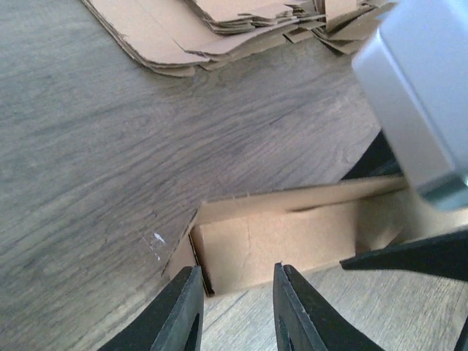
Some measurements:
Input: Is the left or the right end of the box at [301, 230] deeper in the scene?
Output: right
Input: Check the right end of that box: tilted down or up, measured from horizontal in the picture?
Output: up
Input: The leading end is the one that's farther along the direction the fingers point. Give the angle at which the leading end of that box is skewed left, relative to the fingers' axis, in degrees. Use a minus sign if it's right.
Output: -69
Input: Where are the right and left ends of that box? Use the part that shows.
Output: [463, 197] and [165, 257]
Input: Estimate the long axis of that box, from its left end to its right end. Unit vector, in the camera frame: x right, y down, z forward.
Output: [0.93, -0.10, 0.34]
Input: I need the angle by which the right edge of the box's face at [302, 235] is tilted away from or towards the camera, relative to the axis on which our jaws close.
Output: 18° away
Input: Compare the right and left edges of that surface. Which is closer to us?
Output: left
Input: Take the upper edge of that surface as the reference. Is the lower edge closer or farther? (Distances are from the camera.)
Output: closer
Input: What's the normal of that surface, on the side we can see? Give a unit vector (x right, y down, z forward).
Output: [0.29, -0.36, -0.89]
